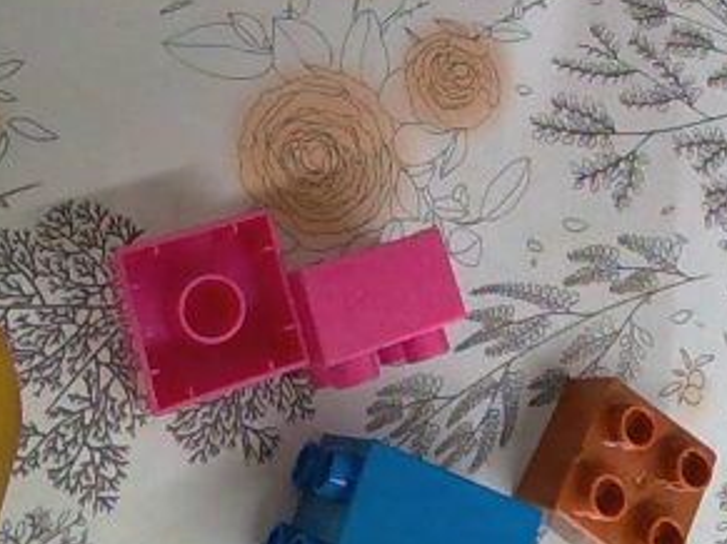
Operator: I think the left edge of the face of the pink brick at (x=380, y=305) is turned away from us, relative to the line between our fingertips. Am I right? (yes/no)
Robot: no
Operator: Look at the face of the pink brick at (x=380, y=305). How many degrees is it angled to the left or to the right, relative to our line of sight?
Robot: 20° to the right
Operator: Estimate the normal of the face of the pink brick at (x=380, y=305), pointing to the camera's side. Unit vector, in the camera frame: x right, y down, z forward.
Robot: [0.32, -0.14, -0.94]
